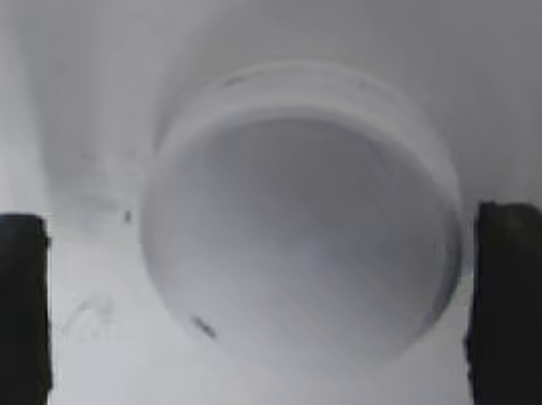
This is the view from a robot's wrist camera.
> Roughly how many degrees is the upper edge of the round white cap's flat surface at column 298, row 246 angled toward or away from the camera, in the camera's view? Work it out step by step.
Normal (right, down, forward): [-0.12, 0.47, -0.88]
Result: Toward by 30°
